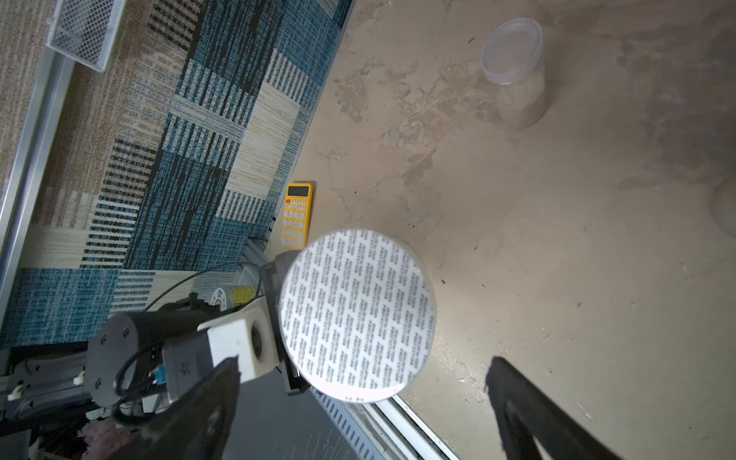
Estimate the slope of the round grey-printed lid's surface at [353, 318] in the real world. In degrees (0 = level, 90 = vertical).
24°

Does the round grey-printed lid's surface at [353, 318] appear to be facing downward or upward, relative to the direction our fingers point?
Up

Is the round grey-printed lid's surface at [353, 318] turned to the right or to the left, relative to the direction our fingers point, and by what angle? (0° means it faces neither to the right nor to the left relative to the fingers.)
14° left

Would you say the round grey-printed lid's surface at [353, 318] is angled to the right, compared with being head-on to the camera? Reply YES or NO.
NO

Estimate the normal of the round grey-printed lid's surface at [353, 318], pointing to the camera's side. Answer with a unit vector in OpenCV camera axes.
x=-0.20, y=-0.12, z=-0.97

